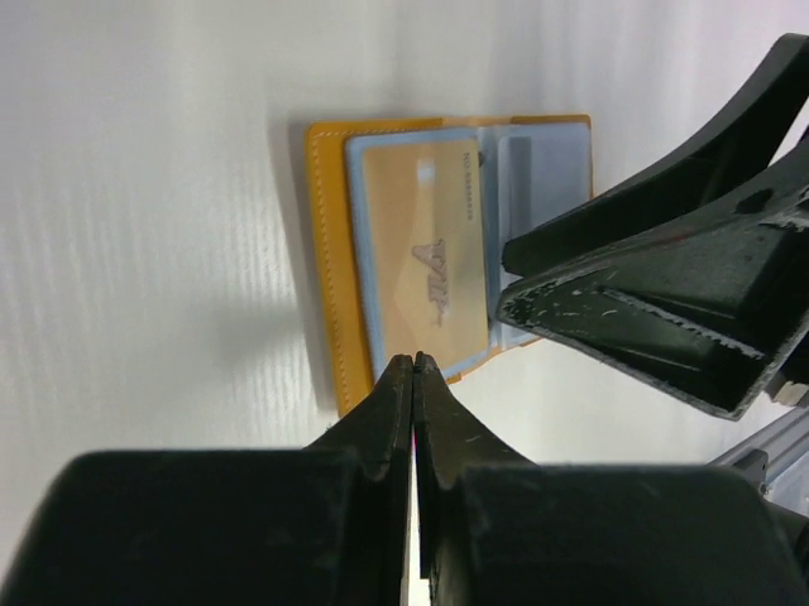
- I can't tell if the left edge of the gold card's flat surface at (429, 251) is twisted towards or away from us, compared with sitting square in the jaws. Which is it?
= Towards us.
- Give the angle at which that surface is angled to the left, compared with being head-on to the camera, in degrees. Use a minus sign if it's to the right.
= -38
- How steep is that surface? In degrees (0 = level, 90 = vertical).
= 1 deg.
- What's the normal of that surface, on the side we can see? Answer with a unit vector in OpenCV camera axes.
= [0.57, 0.18, -0.80]
